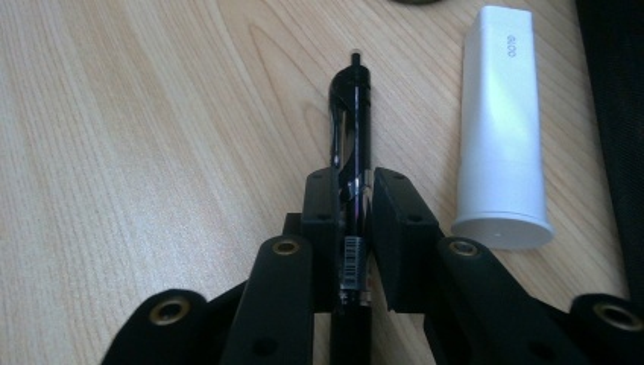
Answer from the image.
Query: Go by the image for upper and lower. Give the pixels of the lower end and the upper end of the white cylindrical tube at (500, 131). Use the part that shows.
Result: (499, 248) and (500, 2)
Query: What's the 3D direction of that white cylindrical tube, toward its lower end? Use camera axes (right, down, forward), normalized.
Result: [-0.22, 0.89, -0.41]
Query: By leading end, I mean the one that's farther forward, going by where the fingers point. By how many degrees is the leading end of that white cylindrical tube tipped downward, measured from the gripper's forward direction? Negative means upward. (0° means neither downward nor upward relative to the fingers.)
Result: -47
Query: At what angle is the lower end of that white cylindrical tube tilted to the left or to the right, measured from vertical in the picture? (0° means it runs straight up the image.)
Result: 0 degrees.
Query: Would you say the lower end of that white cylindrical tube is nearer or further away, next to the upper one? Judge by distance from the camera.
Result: Nearer.
